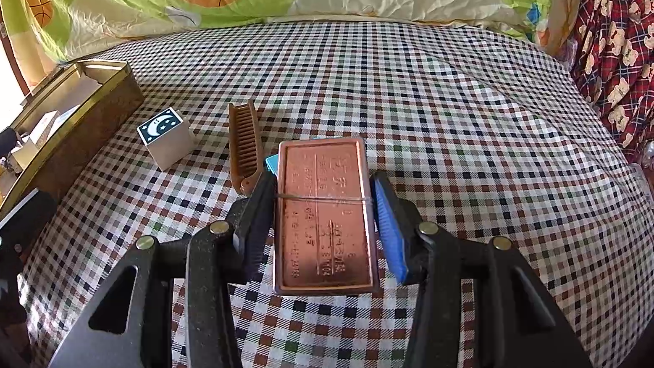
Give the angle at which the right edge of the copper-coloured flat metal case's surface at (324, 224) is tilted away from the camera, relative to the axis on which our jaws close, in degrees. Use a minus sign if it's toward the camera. -4
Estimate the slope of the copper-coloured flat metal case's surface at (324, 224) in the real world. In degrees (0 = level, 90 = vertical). 10 degrees
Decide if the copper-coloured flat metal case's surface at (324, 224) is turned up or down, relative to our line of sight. up
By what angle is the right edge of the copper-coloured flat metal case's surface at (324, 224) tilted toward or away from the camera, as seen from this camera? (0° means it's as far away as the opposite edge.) toward by 4 degrees
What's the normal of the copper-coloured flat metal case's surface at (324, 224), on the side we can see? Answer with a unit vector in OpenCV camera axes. (-0.05, -0.40, -0.91)
